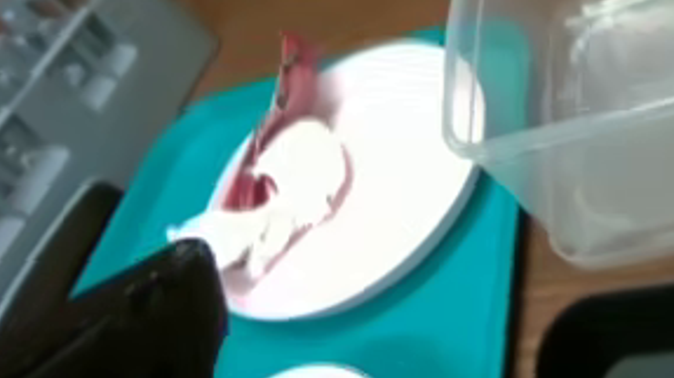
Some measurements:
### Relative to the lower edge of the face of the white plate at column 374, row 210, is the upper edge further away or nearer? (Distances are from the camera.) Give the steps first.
Normal (right, down, forward): [-0.57, -0.57, -0.59]
Result: Further away.

